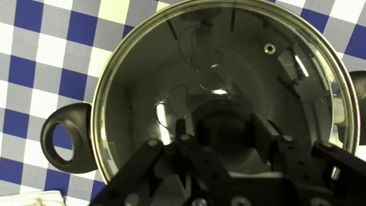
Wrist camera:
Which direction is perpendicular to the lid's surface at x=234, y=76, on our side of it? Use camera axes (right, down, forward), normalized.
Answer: x=-0.12, y=0.08, z=-0.99
